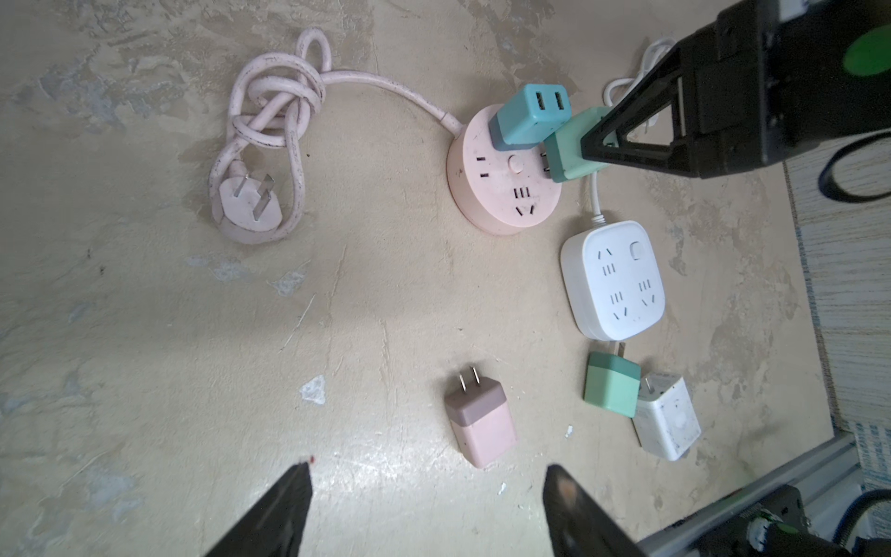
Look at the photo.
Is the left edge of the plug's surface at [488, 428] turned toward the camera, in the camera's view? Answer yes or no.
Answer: yes
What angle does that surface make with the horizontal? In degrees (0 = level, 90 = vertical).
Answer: 3°
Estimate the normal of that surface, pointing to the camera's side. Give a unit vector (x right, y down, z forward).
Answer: [0.43, -0.05, -0.90]
